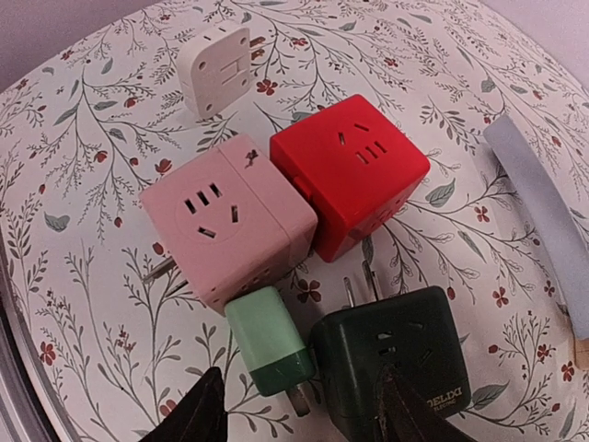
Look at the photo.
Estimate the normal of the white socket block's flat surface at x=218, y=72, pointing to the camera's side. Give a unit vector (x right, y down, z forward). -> (0.77, 0.61, -0.17)
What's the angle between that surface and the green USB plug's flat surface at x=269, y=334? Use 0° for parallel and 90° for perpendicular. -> 83°
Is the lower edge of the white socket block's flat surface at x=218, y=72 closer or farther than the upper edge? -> farther
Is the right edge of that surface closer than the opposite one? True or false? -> false
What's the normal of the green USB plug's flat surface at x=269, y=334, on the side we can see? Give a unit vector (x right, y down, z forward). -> (-0.01, -0.45, -0.89)
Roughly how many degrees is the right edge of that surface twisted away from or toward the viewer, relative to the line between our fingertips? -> 1° away
